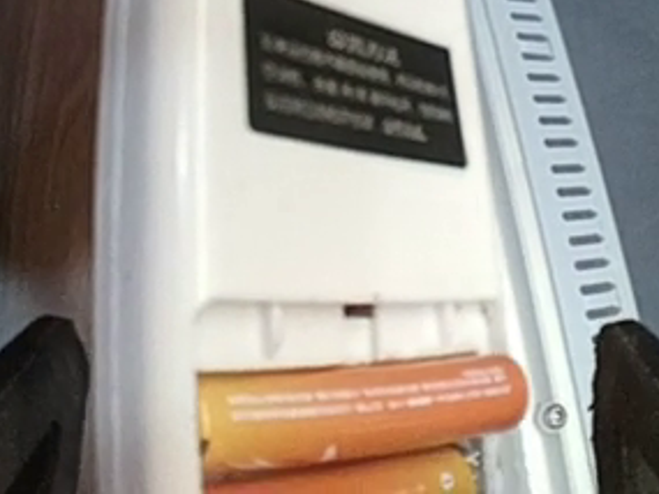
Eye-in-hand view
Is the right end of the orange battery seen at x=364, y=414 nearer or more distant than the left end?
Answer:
More distant
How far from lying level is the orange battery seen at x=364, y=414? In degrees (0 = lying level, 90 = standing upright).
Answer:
16°
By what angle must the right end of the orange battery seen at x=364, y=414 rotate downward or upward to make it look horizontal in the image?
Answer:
Turn it downward by 7°
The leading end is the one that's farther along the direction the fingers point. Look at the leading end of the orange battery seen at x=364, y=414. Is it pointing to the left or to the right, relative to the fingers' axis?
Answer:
To the right
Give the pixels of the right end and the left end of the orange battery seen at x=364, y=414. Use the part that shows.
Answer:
x=527, y=387 and x=199, y=428
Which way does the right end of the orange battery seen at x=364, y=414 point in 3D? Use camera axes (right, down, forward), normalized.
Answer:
(0.83, 0.03, 0.55)
